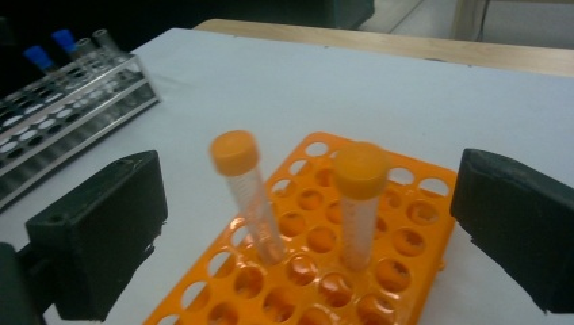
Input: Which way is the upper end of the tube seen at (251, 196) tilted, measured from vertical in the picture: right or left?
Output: Left
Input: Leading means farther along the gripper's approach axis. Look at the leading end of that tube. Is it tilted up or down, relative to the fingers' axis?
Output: Down
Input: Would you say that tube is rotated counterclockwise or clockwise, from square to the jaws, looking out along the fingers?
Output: Counterclockwise
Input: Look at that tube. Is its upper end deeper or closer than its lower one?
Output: Closer
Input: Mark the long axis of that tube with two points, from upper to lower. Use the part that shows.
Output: (227, 132) and (275, 263)
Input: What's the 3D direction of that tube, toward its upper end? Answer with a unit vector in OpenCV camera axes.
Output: [-0.17, -0.74, -0.65]
